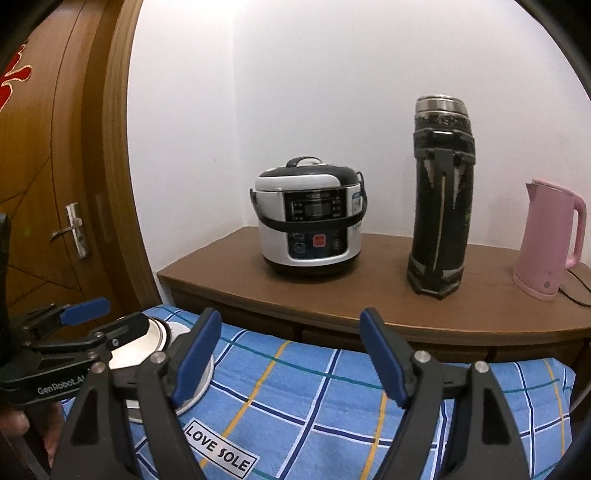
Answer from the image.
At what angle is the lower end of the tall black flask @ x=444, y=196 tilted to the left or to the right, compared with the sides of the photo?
2 degrees left
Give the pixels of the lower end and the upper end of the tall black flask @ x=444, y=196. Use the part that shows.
x=430, y=296 and x=437, y=95
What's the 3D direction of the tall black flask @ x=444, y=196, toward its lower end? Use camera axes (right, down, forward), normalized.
x=0.06, y=0.95, z=0.29
